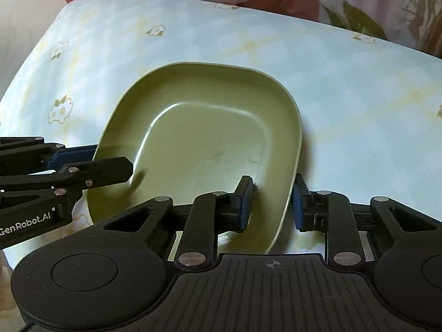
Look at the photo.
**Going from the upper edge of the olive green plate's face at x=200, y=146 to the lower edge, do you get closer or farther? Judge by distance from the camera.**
Closer.

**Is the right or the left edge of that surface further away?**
Left.

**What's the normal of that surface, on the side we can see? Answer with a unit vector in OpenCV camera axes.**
(-0.31, -0.25, -0.92)

